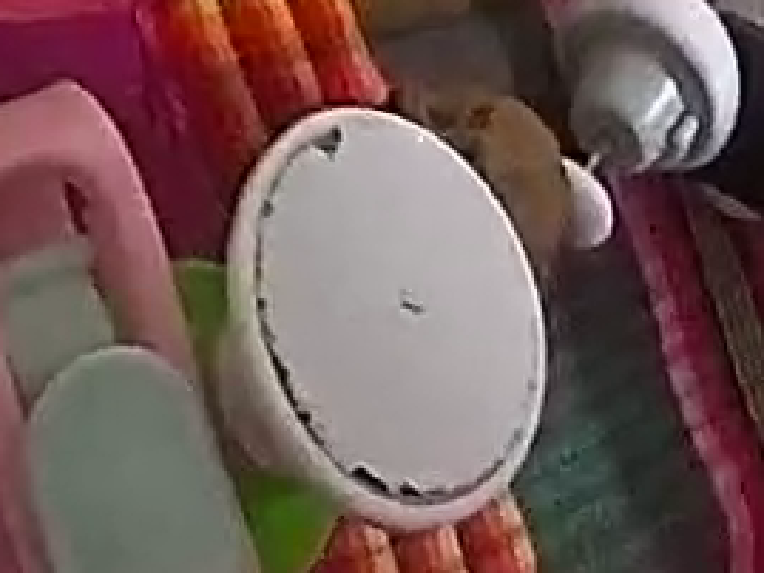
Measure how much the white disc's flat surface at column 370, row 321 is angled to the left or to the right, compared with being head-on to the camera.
right by 42 degrees
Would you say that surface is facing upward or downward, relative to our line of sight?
up
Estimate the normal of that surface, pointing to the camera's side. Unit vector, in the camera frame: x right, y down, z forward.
(0.63, -0.38, -0.68)
